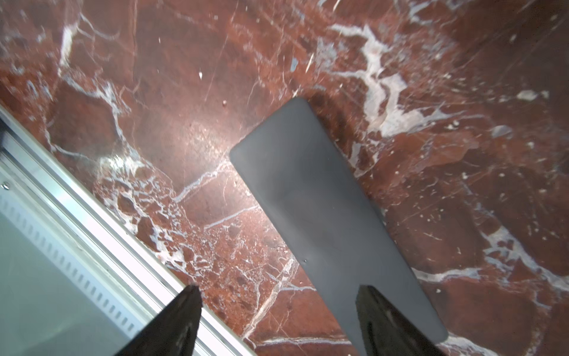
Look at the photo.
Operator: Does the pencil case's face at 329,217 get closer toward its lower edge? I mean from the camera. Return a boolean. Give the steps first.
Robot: Normal (right, down, forward): (-0.19, 0.24, -0.95)
Result: False
